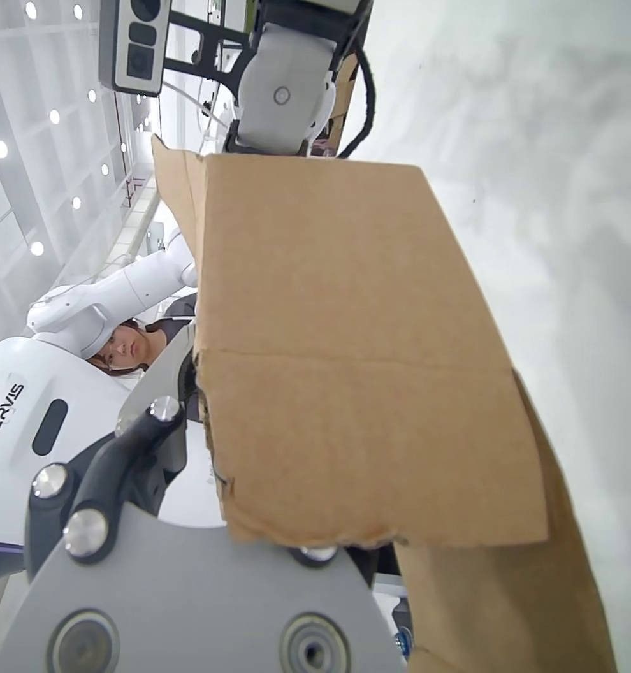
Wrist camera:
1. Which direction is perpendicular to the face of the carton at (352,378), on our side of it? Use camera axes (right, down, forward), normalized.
(0.32, -0.45, -0.84)
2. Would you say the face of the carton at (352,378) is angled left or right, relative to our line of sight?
right
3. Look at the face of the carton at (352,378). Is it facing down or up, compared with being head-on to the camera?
up
